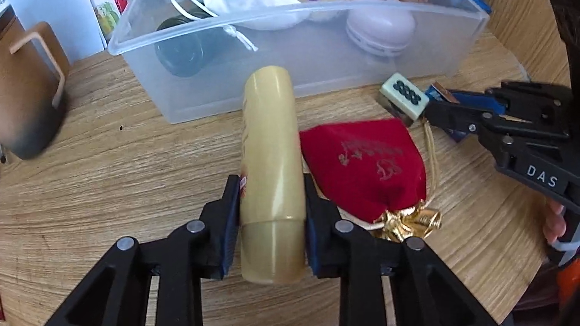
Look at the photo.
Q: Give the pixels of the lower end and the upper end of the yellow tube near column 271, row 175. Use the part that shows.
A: column 277, row 283 and column 265, row 66
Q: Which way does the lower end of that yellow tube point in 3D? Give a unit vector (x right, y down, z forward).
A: x=0.08, y=0.95, z=-0.32
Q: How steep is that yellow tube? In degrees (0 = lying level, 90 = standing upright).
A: 5°
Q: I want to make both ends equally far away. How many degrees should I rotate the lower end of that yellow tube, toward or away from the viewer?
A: Turn it away from the viewer by 20°
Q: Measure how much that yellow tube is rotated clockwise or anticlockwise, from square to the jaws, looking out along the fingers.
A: Anticlockwise by 4°
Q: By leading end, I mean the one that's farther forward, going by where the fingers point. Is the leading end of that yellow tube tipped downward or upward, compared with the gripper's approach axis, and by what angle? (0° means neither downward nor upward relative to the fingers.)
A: Upward by 46°
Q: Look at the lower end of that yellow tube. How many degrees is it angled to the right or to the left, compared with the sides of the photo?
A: To the right by 3°
